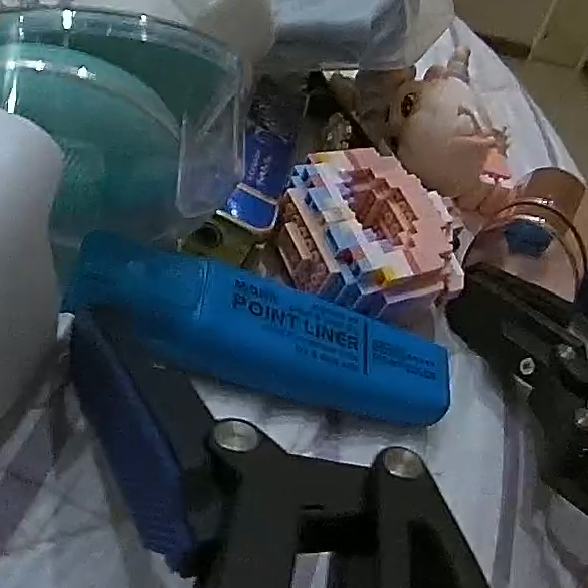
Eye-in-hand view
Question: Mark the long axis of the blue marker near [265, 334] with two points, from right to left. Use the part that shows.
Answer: [448, 406] and [77, 258]

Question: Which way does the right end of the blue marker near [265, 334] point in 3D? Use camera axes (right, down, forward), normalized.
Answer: x=0.85, y=0.35, z=0.40

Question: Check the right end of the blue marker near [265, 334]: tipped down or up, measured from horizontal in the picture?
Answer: Down.

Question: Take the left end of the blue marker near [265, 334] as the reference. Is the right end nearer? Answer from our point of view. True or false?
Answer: False.

